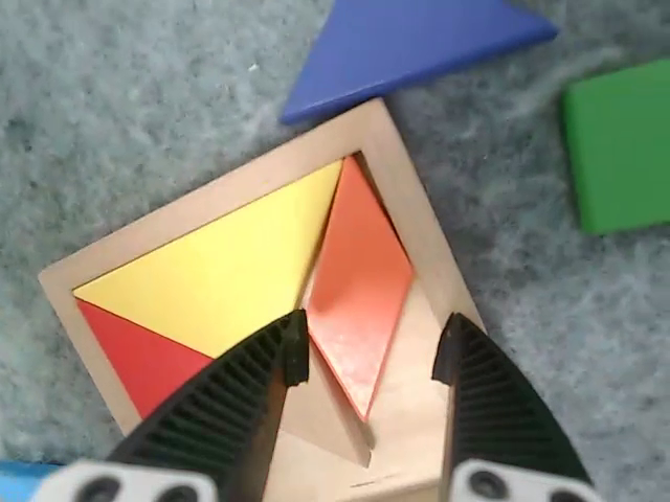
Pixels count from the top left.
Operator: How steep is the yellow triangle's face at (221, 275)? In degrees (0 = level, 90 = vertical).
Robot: 4 degrees
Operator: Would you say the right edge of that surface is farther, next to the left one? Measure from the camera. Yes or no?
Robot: No
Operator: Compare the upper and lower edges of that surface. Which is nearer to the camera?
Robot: The upper edge
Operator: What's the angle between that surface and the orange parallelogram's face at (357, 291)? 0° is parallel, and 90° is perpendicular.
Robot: 4 degrees
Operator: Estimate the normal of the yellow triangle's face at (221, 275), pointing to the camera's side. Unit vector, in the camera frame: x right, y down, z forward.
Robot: (-0.23, 0.23, -0.95)
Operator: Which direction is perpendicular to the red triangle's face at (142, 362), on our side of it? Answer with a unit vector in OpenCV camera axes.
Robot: (-0.22, 0.22, -0.95)
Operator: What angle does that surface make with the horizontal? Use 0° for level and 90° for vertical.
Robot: 5 degrees
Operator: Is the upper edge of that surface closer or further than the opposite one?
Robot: Closer
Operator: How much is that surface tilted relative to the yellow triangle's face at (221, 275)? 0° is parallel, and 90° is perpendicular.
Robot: 1 degree
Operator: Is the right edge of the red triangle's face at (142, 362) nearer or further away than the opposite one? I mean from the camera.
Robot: Nearer
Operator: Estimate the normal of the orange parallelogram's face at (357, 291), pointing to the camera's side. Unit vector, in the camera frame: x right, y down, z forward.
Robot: (-0.18, 0.28, -0.94)
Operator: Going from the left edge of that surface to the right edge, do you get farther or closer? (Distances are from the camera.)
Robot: Closer
